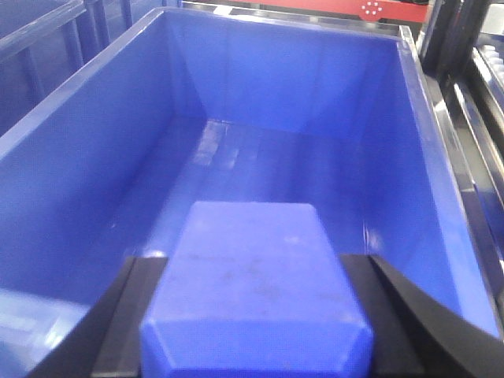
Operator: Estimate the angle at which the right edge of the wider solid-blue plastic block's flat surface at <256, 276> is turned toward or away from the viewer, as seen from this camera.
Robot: 0 degrees
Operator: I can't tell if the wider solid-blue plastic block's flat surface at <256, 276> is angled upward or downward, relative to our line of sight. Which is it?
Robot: up
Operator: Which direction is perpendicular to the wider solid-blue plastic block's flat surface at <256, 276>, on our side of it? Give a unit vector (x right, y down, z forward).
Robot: (0.00, -0.92, -0.38)
